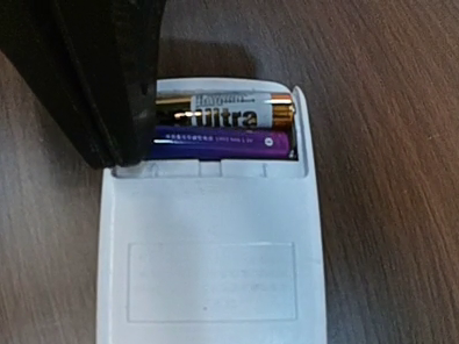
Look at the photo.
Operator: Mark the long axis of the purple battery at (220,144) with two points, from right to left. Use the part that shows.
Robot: (291,146) and (149,144)
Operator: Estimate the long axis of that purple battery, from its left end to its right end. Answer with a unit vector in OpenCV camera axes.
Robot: [0.99, 0.01, 0.13]
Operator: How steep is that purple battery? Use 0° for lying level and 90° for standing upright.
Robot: 3 deg
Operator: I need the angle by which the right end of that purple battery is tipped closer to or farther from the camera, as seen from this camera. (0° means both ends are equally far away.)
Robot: 6 deg farther
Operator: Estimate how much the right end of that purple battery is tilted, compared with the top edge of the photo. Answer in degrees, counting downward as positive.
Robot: 1
